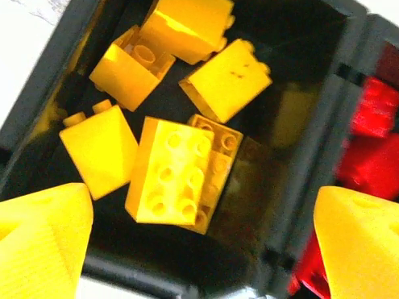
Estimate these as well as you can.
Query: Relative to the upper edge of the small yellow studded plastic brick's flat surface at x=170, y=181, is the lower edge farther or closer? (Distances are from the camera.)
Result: farther
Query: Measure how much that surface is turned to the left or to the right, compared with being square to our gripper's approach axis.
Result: right by 29 deg
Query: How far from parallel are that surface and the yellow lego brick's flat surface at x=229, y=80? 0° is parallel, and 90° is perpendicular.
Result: 11 deg
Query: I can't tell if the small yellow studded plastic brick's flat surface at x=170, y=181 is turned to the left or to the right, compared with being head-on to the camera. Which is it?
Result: right
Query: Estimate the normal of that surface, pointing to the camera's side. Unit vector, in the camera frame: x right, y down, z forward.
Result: (0.42, 0.13, -0.90)
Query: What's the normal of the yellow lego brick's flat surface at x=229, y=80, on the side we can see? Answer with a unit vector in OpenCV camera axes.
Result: (0.24, 0.13, -0.96)
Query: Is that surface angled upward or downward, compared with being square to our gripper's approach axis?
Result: up
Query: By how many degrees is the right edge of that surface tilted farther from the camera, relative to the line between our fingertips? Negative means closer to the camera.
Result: 15
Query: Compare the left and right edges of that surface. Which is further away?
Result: right
